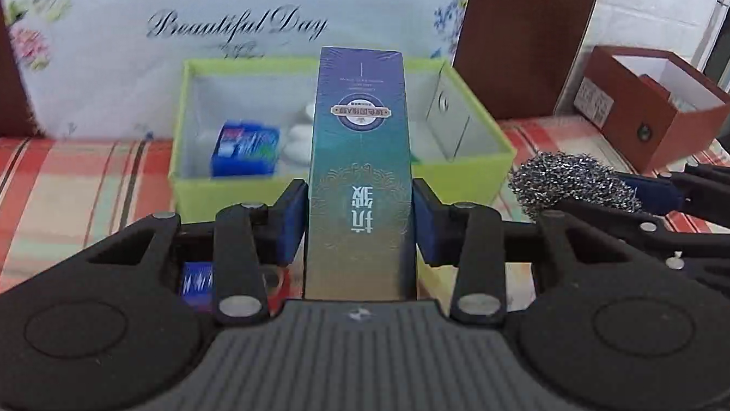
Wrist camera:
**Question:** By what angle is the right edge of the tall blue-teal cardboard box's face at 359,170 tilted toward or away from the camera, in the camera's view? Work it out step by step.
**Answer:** Normal (right, down, forward): x=0.07, y=-0.40, z=-0.91
Result: Away from the camera by 4 deg

